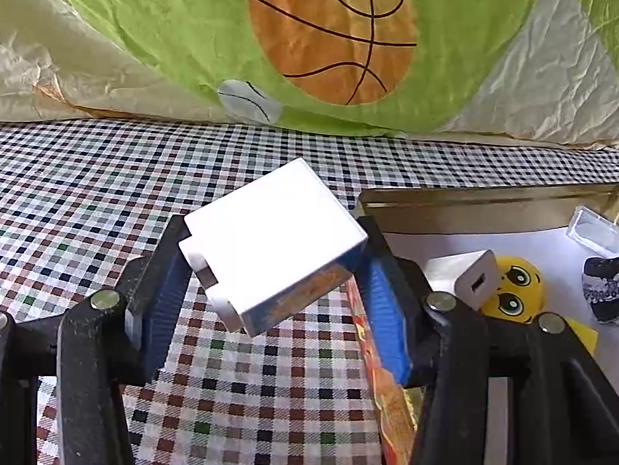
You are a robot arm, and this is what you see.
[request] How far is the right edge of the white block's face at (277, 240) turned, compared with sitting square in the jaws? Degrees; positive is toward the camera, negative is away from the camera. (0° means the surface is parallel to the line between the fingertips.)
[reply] 5
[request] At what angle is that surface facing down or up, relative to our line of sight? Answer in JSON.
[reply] {"direction": "up", "degrees": 25}
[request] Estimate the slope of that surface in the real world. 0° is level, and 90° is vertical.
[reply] 25 deg
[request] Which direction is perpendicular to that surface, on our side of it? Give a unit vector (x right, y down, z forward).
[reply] (0.00, -0.43, -0.90)
